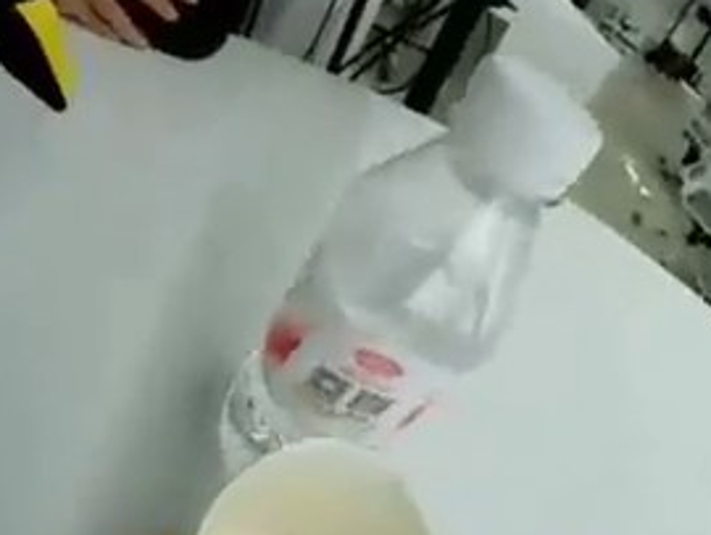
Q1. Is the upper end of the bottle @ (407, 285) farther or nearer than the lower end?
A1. Nearer.

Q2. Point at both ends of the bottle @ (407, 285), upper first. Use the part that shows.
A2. (568, 93) and (227, 465)

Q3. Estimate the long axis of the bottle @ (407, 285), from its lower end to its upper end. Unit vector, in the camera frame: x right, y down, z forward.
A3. (0.57, -0.67, -0.49)

